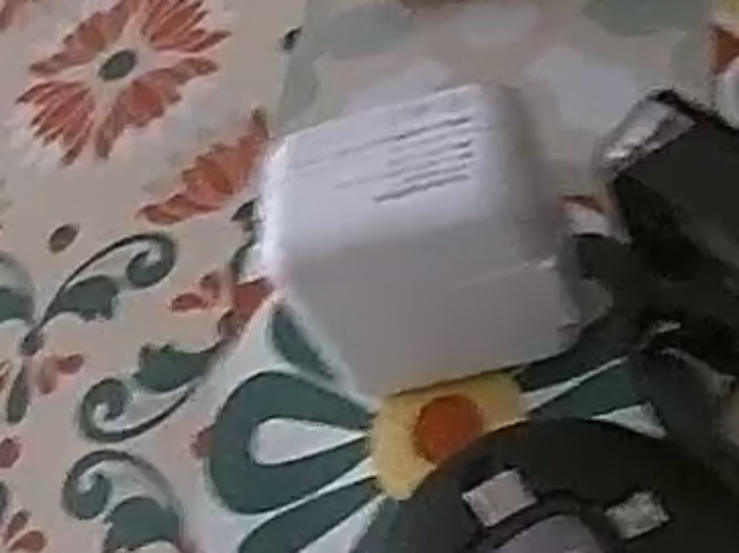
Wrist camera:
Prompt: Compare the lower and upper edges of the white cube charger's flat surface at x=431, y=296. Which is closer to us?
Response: Upper.

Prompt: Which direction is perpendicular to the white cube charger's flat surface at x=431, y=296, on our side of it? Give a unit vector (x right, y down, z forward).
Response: [-0.01, 0.77, -0.64]

